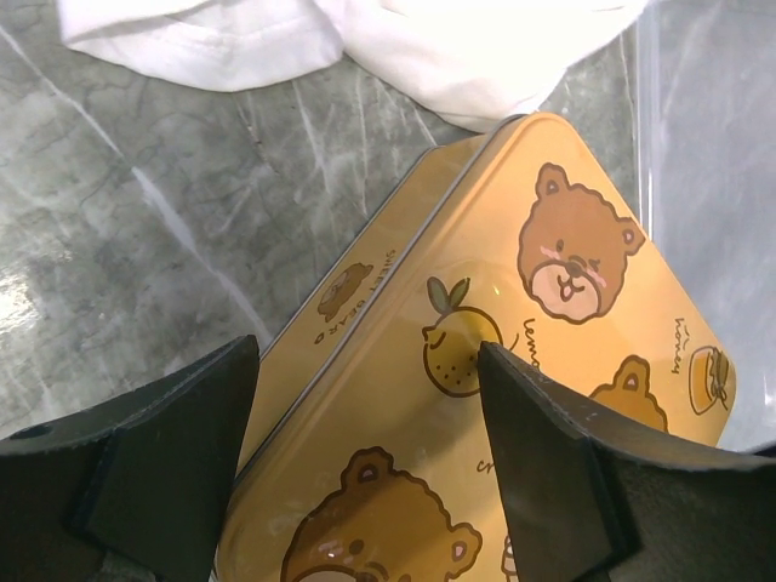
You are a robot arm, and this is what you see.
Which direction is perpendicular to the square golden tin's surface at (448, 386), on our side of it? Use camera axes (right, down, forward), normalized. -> [0.47, 0.07, -0.88]
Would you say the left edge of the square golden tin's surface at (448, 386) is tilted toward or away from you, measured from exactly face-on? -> toward
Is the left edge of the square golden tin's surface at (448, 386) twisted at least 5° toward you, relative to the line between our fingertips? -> yes
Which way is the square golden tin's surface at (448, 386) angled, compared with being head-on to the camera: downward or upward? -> down
